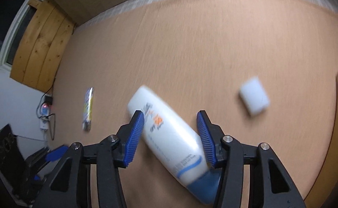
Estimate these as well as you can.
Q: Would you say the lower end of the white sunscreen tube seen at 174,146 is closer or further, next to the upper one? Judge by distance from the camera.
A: Closer.
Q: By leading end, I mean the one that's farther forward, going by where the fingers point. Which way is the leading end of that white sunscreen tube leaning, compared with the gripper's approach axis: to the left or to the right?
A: To the left.
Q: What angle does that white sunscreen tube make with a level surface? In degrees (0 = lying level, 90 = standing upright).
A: 4°.
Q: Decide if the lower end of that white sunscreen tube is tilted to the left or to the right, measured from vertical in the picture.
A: To the right.
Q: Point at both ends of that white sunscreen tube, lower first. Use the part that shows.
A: 215,200 and 138,88
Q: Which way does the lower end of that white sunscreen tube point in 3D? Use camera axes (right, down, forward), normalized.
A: (0.52, 0.72, -0.47)
